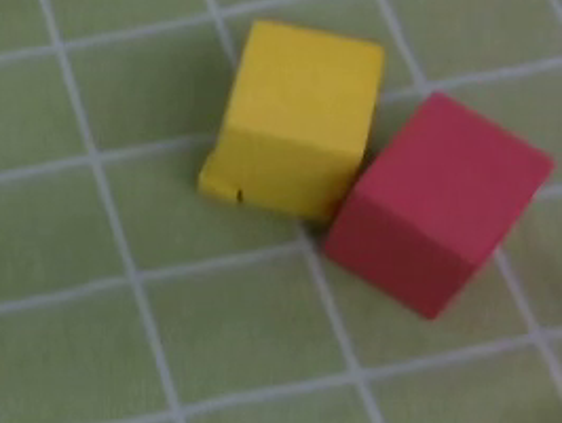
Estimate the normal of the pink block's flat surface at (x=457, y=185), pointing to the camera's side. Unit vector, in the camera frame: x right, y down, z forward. x=0.17, y=-0.46, z=-0.87
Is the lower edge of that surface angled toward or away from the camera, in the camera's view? toward
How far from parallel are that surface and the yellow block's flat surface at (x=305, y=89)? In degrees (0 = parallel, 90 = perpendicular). 1°
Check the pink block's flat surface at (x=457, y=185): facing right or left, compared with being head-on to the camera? right
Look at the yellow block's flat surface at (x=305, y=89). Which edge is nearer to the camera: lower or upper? lower
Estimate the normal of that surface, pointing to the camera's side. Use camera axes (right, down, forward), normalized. x=0.17, y=-0.48, z=-0.86
